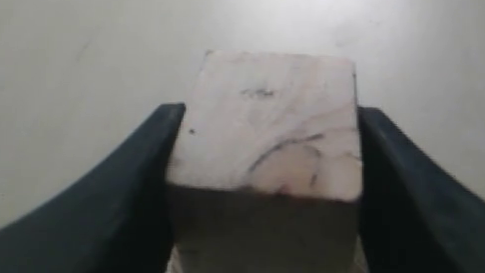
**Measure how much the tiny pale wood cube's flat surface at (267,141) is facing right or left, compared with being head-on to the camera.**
Left by 3°

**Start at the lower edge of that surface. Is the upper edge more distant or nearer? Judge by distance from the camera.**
More distant

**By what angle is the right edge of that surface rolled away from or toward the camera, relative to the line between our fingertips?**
Toward by 3°

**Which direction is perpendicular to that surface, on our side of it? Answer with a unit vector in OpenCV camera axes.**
x=-0.08, y=-0.61, z=-0.79

